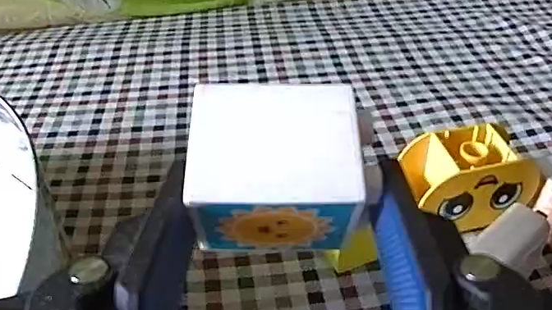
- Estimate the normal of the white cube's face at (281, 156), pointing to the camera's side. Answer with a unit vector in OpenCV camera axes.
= x=0.00, y=-0.49, z=-0.87
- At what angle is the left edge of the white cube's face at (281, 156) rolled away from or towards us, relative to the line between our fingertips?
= 0 degrees
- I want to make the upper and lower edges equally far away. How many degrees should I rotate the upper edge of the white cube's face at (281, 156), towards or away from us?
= Turn it towards us by 29 degrees
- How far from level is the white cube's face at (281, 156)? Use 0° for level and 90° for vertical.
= 22 degrees
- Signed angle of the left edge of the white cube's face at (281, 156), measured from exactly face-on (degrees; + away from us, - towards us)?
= -1
